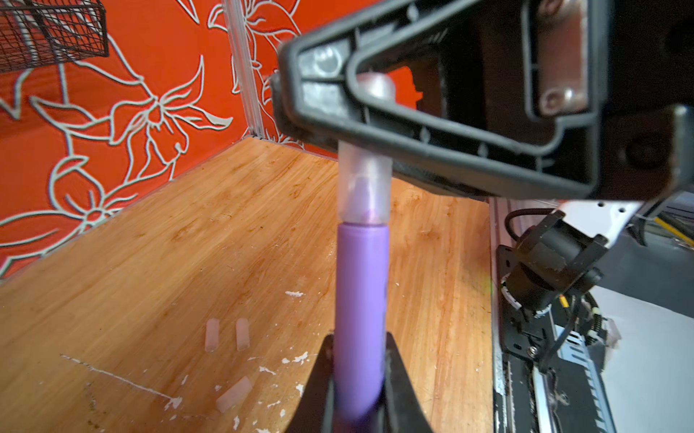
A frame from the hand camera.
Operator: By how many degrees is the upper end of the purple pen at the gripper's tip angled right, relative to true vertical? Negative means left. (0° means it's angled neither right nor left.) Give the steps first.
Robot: Ends: upper (365, 142); lower (359, 423)
Axis, lower to upper (right, down, forward): [0.02, -1.00, -0.05]
Up: [0.03, -0.74, -0.67]
Result: -7
